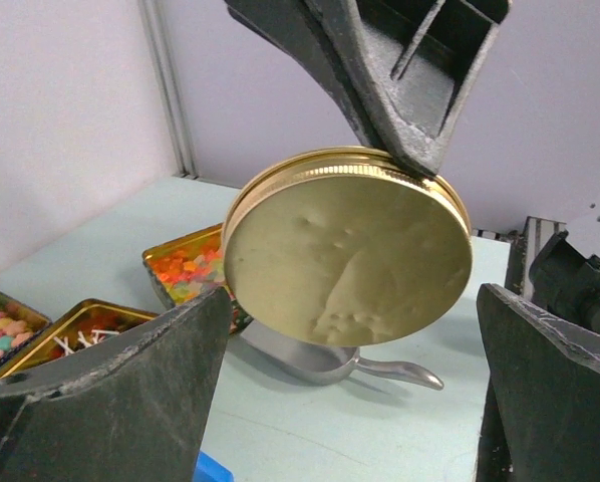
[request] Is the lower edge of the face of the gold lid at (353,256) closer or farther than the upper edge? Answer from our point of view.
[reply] Farther.
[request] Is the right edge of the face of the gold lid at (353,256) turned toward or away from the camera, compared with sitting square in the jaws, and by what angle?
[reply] Away from the camera by 5 degrees.
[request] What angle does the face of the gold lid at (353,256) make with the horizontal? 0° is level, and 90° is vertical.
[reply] 83 degrees.
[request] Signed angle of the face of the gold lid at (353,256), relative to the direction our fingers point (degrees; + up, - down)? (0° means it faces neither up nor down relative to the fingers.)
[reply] 8
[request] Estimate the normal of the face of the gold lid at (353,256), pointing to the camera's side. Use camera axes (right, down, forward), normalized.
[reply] x=-0.01, y=0.67, z=-0.75
